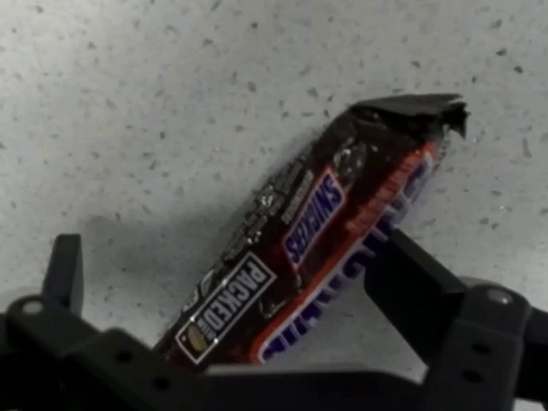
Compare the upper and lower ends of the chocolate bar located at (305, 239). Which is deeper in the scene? Lower
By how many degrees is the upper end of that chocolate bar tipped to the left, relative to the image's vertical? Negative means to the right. -40
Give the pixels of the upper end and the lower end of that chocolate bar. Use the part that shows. (435, 81) and (188, 380)
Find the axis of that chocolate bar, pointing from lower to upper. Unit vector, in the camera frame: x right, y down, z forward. [0.58, -0.78, -0.23]
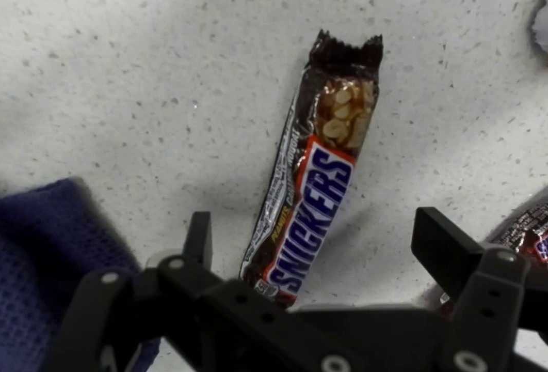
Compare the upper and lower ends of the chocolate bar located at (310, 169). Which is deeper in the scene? Lower
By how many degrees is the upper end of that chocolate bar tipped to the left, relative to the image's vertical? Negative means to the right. -20
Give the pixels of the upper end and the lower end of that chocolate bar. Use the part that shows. (361, 31) and (262, 298)
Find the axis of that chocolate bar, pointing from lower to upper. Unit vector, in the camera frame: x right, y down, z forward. [0.29, -0.87, -0.40]
